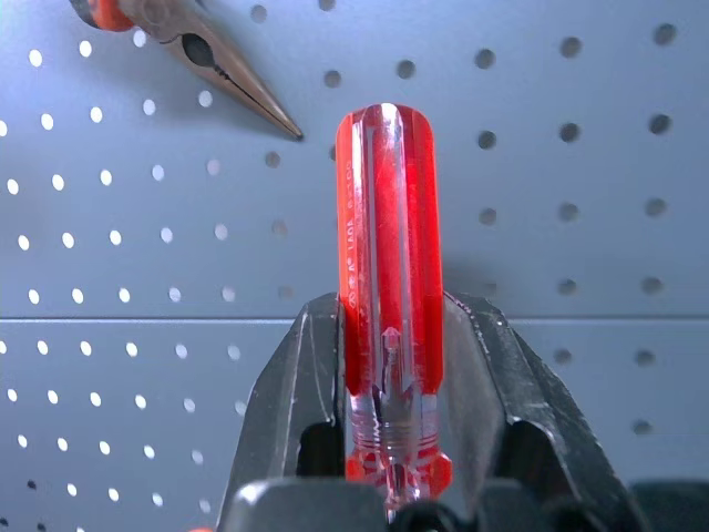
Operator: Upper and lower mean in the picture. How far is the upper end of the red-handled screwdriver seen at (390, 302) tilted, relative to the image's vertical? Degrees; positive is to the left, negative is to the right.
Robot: 2
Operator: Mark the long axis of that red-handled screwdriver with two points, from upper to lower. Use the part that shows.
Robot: (384, 103) and (396, 514)
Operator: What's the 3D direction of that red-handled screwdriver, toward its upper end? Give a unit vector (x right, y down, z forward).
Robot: x=-0.03, y=-1.00, z=0.04
